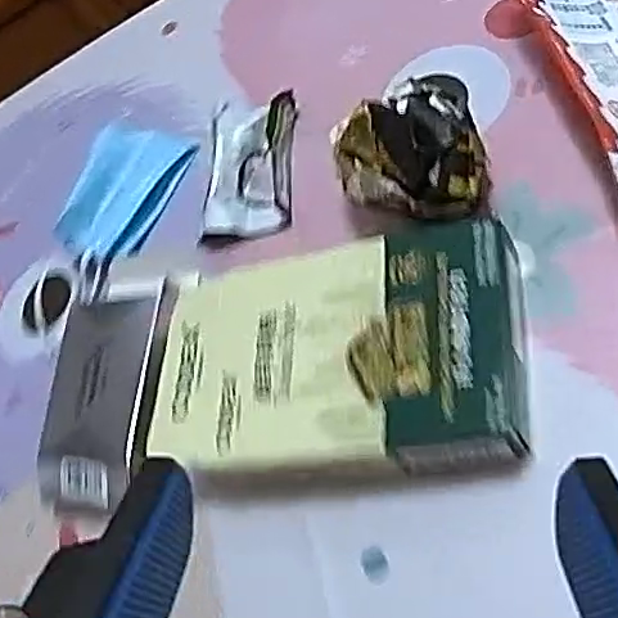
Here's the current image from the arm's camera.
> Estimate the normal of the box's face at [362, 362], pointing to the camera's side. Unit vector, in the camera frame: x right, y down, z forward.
x=-0.45, y=-0.42, z=-0.79
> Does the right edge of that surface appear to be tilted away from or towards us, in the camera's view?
towards us
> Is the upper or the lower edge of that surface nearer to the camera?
the lower edge
